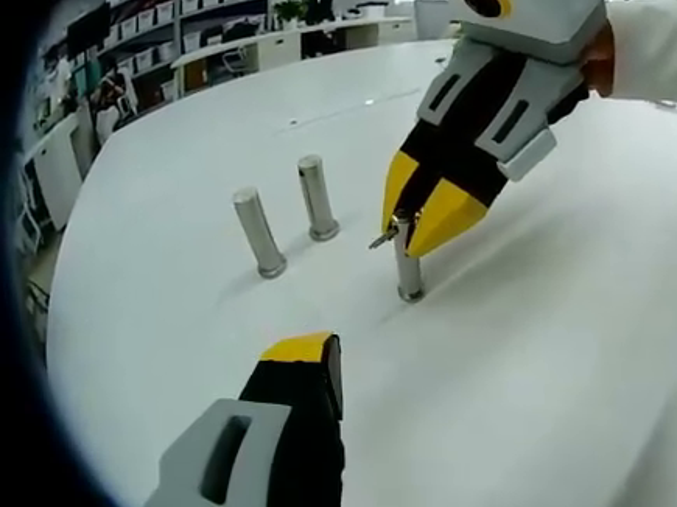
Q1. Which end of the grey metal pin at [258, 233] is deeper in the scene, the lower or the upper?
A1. lower

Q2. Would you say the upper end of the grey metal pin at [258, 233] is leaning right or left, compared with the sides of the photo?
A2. left

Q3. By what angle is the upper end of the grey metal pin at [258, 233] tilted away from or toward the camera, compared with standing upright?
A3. away by 1°

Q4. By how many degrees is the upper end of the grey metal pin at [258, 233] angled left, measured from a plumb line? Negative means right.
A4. 0

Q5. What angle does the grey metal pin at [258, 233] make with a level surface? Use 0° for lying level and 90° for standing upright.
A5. 89°

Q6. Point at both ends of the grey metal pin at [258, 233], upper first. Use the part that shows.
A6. [242, 189] and [277, 276]

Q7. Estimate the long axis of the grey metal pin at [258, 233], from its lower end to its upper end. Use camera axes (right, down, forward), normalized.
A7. x=-0.22, y=-0.73, z=-0.64

